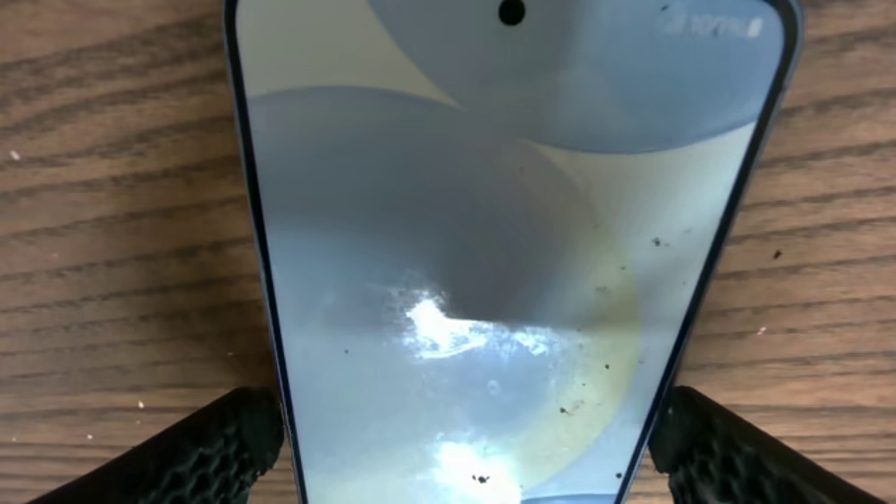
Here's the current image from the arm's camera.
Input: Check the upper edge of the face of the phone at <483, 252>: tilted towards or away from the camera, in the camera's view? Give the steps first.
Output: Normal (right, down, forward): x=-0.03, y=0.44, z=-0.90
Result: Towards
